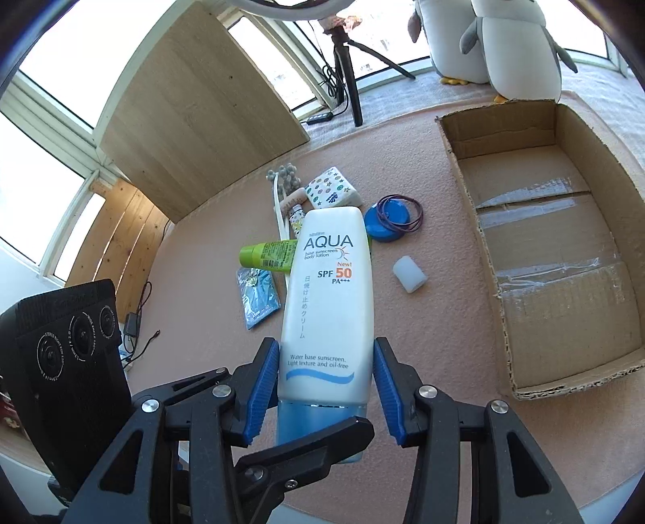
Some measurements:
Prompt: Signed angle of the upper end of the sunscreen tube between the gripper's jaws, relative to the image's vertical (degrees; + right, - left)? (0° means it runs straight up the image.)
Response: 4

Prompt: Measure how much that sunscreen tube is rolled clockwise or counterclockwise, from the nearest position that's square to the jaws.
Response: Clockwise by 5 degrees.

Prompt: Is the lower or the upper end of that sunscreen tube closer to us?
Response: The lower end.

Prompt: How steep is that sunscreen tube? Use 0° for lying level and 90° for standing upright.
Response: 1 degree.

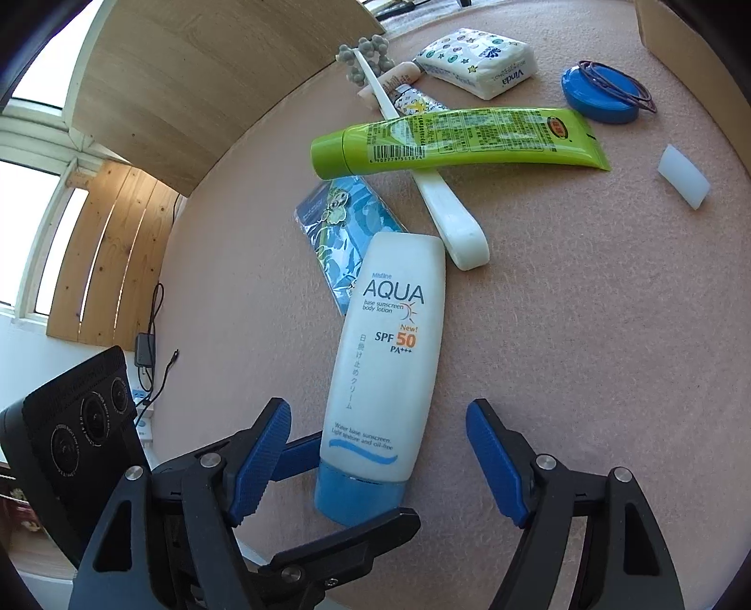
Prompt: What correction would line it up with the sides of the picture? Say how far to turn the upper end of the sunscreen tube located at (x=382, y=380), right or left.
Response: Turn it left by 11 degrees.

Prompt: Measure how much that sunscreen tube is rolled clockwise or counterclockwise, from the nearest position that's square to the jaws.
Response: Clockwise by 12 degrees.

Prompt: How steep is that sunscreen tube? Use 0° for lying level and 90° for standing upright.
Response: 3 degrees.

